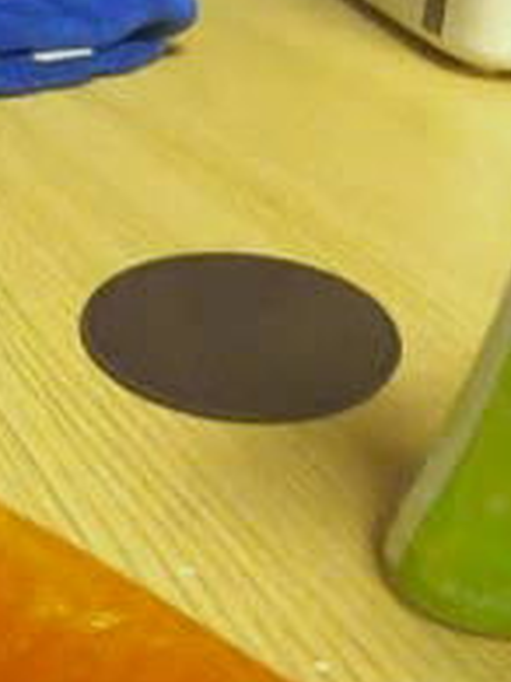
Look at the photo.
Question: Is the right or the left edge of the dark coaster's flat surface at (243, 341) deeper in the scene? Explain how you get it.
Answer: Normal (right, down, forward): (0.14, -0.80, -0.58)
Result: Right.

